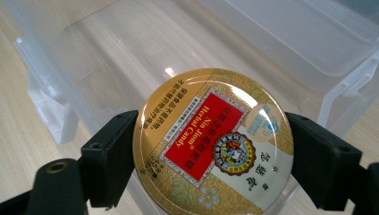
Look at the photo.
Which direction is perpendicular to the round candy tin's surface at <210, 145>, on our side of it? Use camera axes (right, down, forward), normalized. (-0.04, -0.35, -0.94)
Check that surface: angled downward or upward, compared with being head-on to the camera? Upward.
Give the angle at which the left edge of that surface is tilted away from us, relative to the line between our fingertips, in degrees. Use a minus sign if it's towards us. 3
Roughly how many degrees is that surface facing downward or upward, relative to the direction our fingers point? 38° upward.
